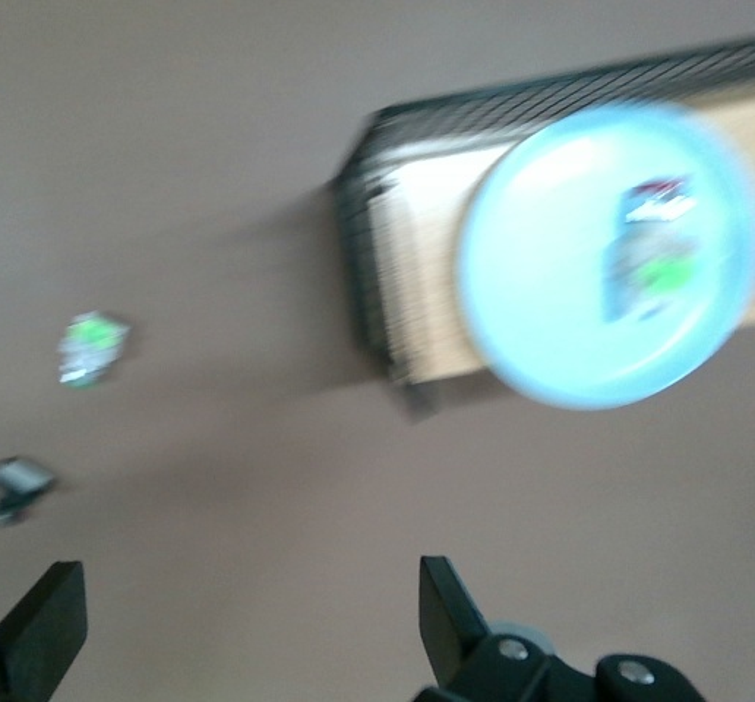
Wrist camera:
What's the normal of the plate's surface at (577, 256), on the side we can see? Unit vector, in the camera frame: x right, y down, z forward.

x=0.17, y=0.18, z=-0.97

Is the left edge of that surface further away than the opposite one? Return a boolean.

False

